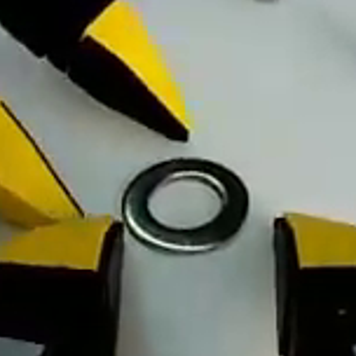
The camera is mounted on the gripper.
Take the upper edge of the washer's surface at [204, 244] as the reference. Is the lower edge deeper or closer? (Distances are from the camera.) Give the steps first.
Normal (right, down, forward): x=-0.07, y=-0.68, z=-0.73
Result: Closer.
